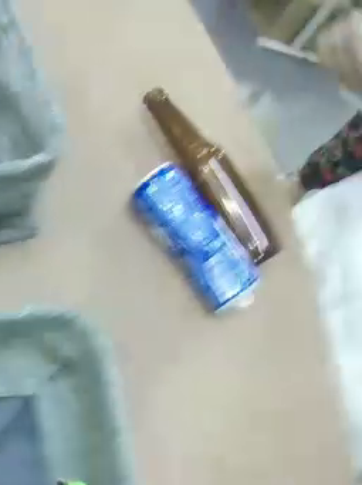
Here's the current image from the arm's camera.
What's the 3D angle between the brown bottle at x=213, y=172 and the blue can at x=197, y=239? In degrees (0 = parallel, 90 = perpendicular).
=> 14 degrees.
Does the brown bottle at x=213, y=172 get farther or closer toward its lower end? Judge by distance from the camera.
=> Closer.
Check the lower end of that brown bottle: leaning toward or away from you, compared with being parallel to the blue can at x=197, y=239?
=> Toward me.
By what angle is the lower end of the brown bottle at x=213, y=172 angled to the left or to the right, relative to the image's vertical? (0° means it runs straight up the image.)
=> To the right by 37 degrees.
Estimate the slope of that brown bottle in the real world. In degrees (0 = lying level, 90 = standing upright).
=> 6 degrees.
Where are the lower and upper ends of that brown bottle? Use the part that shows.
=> x=271, y=256 and x=147, y=93
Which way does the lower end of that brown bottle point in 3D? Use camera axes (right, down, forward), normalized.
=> [0.55, 0.80, -0.22]
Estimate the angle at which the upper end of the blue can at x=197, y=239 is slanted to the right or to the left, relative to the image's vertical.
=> To the left by 36 degrees.
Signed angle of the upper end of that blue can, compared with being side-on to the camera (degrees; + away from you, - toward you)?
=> -2
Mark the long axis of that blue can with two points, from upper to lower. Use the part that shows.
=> x=147, y=175 and x=244, y=306
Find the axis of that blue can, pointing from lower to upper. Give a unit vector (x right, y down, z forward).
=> [-0.61, -0.79, -0.01]
